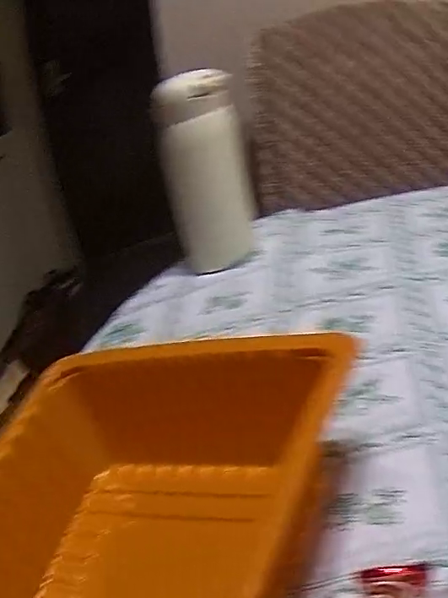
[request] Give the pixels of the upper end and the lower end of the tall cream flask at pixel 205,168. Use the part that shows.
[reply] 190,70 and 227,267
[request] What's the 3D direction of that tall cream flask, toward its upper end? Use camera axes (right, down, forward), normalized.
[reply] (-0.30, -0.88, -0.38)
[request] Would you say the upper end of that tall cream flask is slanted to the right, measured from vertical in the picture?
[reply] no
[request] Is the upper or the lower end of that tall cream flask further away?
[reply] lower
